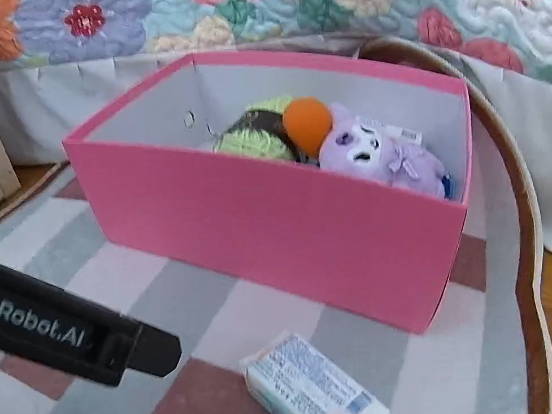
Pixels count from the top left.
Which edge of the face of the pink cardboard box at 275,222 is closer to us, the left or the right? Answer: Right
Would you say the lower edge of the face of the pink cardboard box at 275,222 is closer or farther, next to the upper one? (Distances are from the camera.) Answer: Farther
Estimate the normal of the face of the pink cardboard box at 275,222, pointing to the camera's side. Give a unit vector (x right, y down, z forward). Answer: x=-0.38, y=0.59, z=-0.71
